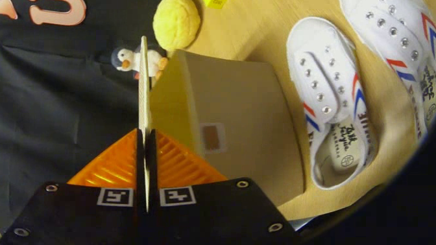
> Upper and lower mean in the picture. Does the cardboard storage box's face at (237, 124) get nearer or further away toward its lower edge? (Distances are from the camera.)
nearer
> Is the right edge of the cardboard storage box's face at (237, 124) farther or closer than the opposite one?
farther
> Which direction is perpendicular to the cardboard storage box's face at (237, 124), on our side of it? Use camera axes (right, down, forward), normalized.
[0.54, -0.32, -0.78]
